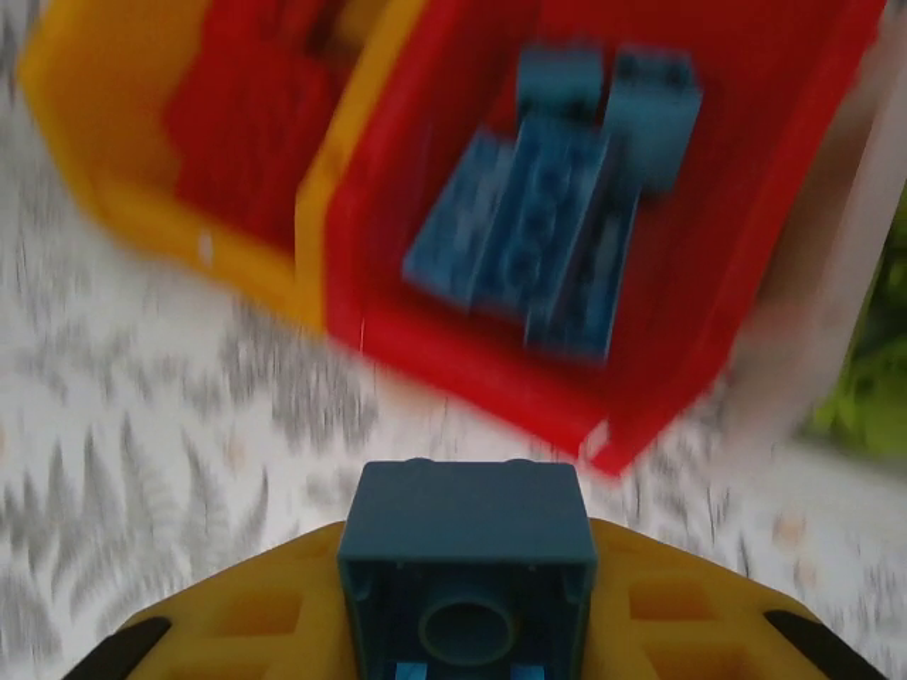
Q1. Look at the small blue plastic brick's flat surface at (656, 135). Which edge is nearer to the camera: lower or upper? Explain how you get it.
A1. Normal (right, down, forward): (-0.24, 0.67, -0.70)
Result: Upper.

